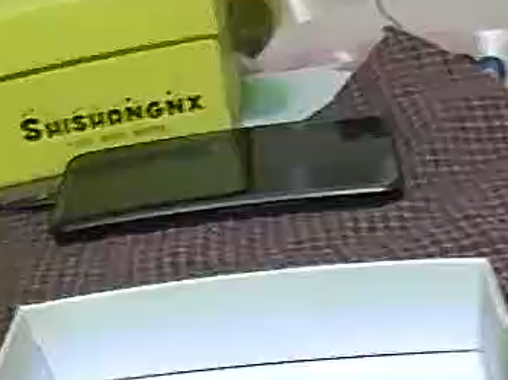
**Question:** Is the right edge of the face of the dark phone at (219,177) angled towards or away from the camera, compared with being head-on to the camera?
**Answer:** towards

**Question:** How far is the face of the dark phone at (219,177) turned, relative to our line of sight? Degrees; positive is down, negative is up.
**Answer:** -61

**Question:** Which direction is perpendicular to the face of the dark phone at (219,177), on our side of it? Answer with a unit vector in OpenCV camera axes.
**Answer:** [-0.14, -0.86, -0.50]

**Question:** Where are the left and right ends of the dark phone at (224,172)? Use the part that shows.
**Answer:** (46,204) and (404,153)

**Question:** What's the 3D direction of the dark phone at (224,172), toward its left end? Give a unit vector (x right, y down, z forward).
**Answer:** [-0.99, 0.14, 0.02]

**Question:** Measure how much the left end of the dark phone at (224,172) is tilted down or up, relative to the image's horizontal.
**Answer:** down by 8 deg

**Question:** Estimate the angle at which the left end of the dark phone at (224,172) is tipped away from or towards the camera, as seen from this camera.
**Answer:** away by 3 deg

